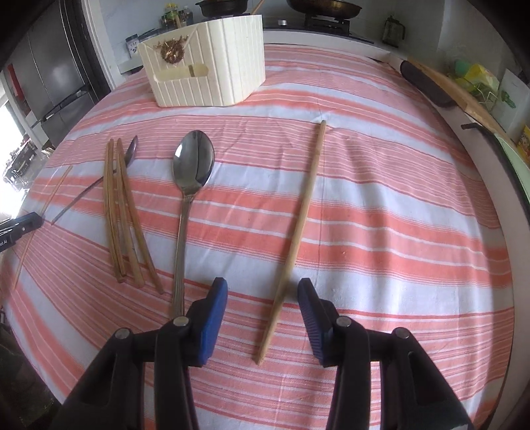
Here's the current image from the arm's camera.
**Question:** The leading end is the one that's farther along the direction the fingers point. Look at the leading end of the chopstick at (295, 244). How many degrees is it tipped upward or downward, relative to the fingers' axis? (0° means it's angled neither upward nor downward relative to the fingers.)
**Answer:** 48° upward

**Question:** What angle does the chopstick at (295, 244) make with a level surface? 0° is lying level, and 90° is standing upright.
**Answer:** 1°

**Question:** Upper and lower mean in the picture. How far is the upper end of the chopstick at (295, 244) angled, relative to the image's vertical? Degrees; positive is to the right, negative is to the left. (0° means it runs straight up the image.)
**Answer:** 15

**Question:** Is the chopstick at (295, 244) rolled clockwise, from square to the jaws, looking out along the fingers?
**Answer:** yes

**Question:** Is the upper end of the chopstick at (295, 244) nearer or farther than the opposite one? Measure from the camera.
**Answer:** farther

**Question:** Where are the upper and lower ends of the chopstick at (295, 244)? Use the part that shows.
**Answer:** (323, 120) and (257, 364)

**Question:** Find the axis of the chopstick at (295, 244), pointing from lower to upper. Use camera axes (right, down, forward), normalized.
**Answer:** [0.30, -0.82, 0.49]

